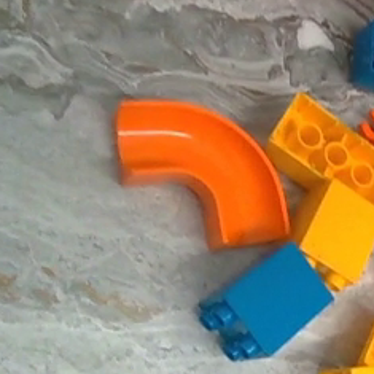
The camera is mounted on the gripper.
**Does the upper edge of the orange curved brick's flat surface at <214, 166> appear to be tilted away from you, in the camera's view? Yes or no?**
Yes.

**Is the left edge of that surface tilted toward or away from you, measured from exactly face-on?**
Toward me.

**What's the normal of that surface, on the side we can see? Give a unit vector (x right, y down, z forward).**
(0.16, -0.14, -0.98)

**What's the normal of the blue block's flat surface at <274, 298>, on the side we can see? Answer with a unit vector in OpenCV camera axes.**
(0.26, -0.26, -0.93)

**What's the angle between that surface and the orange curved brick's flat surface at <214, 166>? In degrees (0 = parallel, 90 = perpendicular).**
9°.

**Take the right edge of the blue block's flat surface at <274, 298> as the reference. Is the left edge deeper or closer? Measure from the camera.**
Closer.

